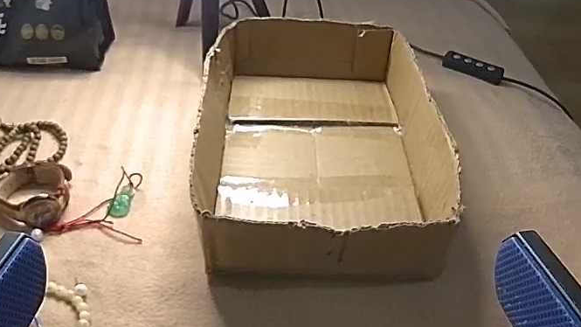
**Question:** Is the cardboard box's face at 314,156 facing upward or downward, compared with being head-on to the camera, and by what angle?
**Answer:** 49 deg upward

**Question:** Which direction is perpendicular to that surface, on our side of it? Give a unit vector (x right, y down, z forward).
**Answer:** [0.06, -0.75, -0.66]

